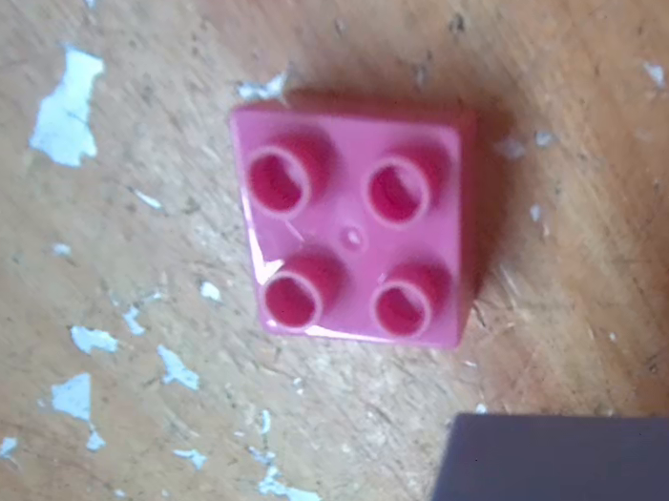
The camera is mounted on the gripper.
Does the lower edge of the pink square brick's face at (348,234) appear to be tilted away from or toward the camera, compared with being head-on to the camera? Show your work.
Normal (right, down, forward): x=-0.32, y=0.29, z=-0.90
Result: away

